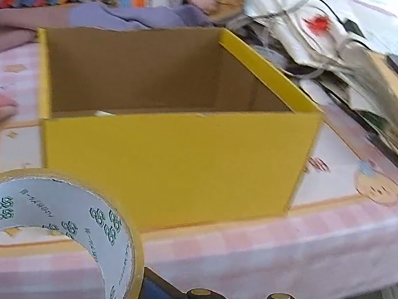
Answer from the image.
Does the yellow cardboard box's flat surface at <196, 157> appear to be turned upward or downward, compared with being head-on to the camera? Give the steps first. Normal (right, down, forward): (0.34, 0.58, -0.73)
Result: downward
